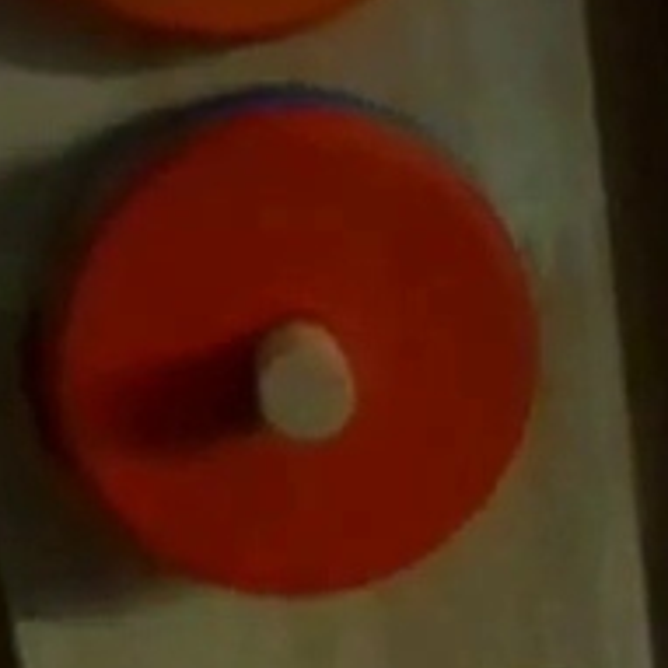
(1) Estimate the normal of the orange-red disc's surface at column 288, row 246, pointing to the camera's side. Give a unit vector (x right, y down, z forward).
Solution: x=0.08, y=0.19, z=-0.98
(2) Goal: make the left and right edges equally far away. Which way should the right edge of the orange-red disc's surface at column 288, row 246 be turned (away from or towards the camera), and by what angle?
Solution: turn it towards the camera by 4 deg
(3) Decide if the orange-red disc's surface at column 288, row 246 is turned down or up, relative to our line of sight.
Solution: down
